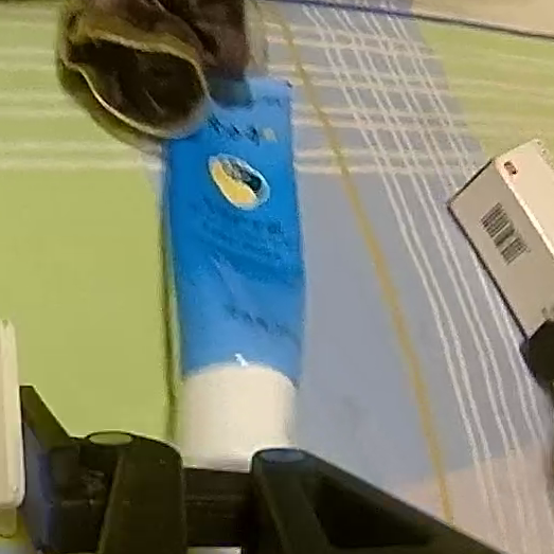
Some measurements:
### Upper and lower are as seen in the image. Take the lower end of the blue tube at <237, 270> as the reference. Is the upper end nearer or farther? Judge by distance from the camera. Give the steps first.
Ends: upper <227, 76>; lower <233, 464>
Axis, lower to upper (right, down, forward): [-0.05, -0.71, 0.70]
Result: farther

